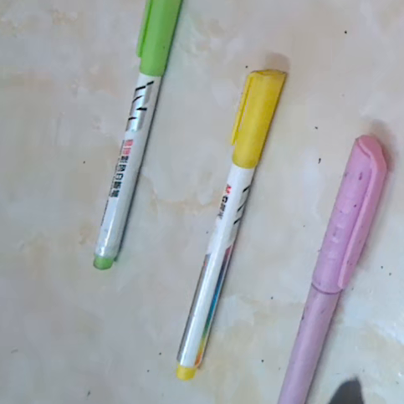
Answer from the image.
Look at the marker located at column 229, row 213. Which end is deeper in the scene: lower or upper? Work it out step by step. Ends: upper column 268, row 68; lower column 185, row 379
Axis, lower to upper (right, down, forward): [0.20, -0.89, -0.41]
Result: Lower.
